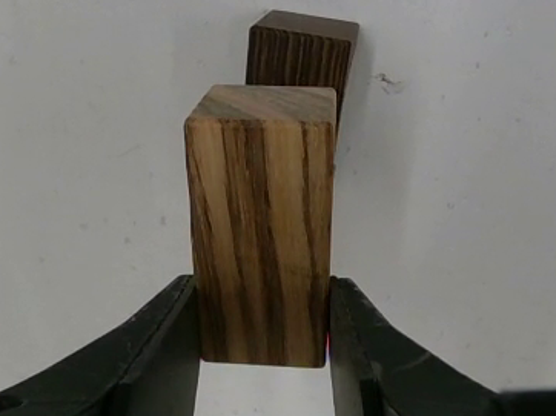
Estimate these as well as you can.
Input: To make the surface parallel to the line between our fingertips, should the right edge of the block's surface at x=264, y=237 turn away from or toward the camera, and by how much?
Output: Turn it away from the camera by 4 degrees.
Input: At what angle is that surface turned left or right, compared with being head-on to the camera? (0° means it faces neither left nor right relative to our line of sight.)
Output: Left by 6 degrees.
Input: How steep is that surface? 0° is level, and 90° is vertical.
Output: 7 degrees.
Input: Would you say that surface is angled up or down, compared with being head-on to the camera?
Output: Down.
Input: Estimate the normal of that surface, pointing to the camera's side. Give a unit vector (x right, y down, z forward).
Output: x=-0.08, y=0.42, z=-0.91
